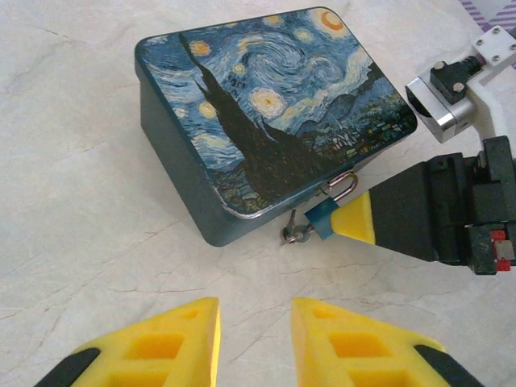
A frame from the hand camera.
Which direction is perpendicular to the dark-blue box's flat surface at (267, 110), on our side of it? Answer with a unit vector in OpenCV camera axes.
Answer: [0.27, -0.40, -0.88]
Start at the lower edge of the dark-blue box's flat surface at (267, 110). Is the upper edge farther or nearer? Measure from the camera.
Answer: Farther.
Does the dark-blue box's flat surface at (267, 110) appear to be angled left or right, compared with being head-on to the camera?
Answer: Right.
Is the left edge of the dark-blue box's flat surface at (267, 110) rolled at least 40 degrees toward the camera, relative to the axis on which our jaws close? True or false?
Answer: False.
